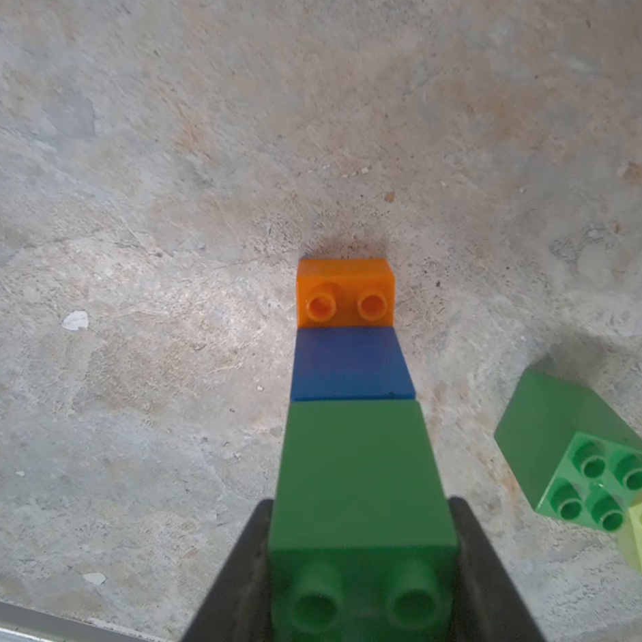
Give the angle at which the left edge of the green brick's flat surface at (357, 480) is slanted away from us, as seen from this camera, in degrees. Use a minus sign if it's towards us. -4
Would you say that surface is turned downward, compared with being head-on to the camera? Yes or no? no
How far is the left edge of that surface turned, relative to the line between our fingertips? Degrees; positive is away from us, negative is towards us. -2
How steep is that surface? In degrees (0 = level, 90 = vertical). 89 degrees
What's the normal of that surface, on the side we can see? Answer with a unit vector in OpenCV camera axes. (0.01, -0.90, -0.43)
